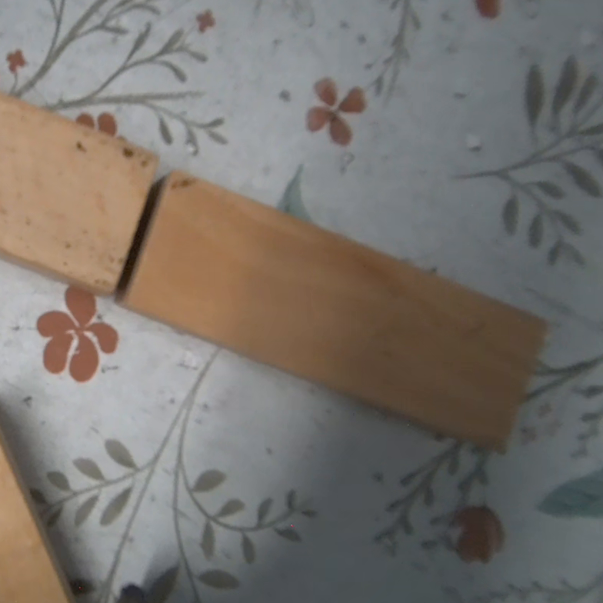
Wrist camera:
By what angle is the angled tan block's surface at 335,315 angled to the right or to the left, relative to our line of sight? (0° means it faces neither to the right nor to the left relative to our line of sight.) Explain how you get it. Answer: Normal (right, down, forward): (0.50, 0.02, -0.87)
Result: 33° right
